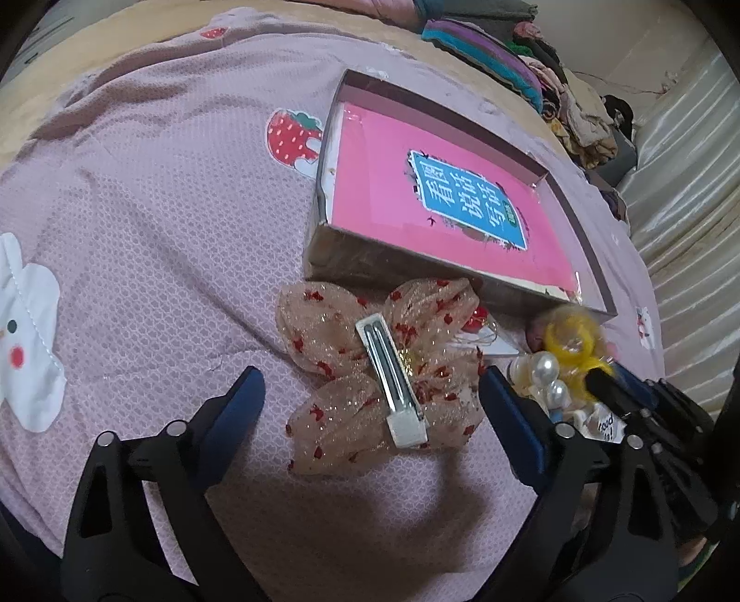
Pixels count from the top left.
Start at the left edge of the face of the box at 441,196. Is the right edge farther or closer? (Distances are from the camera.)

farther

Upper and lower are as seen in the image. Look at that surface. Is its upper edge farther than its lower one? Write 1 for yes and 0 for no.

1

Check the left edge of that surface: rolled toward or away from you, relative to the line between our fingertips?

toward

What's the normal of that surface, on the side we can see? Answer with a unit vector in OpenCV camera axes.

x=0.37, y=-0.42, z=-0.83

